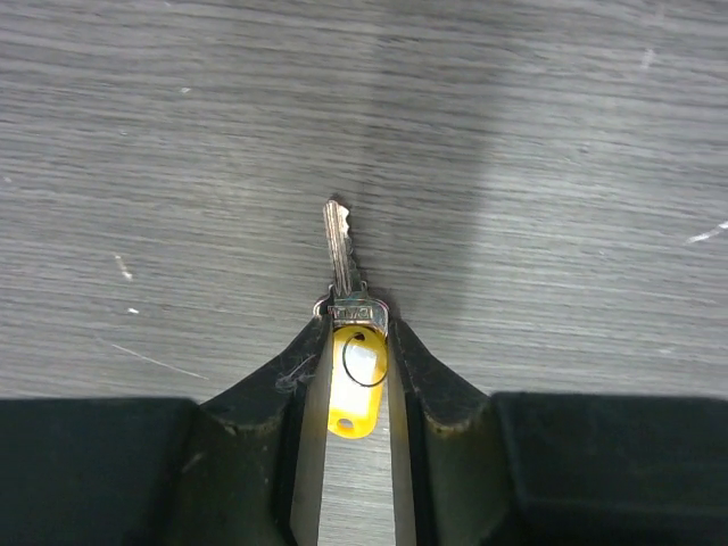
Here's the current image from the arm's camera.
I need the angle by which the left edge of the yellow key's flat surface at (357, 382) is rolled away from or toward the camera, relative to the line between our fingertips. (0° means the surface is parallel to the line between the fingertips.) 1 degree away from the camera
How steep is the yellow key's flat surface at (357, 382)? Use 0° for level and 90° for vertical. 9 degrees
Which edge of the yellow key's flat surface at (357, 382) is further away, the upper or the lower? The lower edge
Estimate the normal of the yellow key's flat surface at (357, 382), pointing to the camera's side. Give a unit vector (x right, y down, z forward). [-0.02, 0.36, -0.93]
